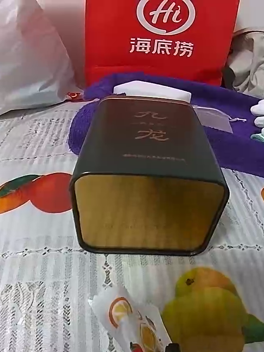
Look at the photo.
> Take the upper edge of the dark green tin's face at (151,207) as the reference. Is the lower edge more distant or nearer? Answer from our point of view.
more distant
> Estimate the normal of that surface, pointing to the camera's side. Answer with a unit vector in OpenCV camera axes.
(-0.01, 0.59, -0.81)
